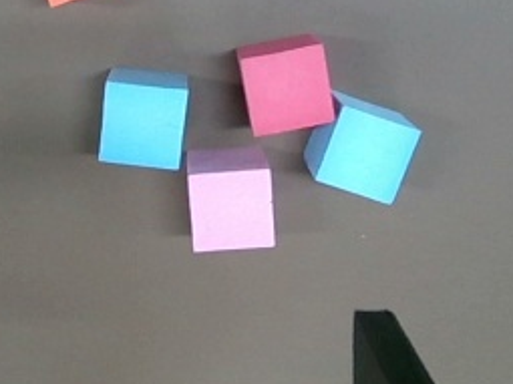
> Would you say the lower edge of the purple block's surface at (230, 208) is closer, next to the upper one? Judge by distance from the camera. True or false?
false
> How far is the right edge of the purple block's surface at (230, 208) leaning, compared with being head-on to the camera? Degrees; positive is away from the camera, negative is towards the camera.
3
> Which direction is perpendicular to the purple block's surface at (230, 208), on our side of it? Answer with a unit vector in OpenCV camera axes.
[0.08, 0.32, -0.94]
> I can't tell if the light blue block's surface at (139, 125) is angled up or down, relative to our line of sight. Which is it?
down
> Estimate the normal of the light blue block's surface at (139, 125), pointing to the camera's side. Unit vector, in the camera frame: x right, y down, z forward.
[0.08, 0.33, -0.94]
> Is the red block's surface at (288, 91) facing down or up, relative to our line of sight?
down
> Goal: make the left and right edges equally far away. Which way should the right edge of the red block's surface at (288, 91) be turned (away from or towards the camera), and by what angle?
turn it towards the camera by 5 degrees
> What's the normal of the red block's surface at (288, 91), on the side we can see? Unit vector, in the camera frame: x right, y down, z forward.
[0.03, 0.34, -0.94]
